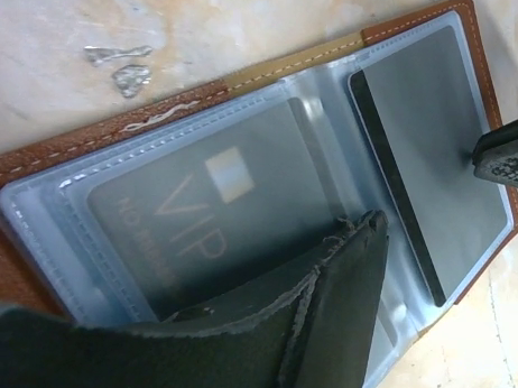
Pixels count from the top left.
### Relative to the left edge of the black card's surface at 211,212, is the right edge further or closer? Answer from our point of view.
further

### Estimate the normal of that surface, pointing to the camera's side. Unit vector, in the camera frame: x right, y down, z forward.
(0.45, 0.04, -0.89)

